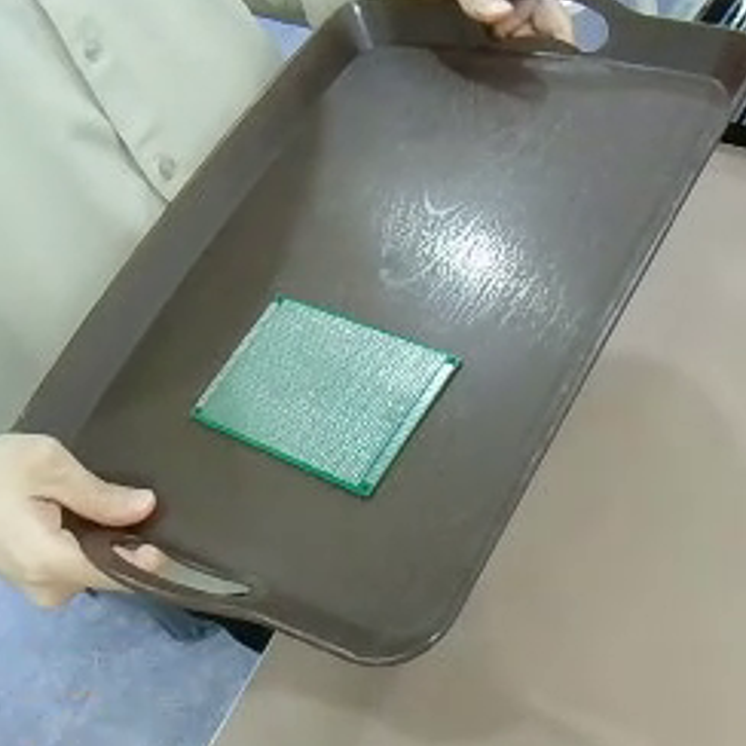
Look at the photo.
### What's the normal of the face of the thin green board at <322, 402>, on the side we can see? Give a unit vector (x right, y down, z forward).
[-0.36, -0.57, -0.74]

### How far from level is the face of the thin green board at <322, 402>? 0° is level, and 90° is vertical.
3°

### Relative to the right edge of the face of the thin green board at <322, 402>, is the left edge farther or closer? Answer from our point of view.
Farther

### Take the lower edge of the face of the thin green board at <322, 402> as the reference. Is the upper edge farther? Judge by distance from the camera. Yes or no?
Yes

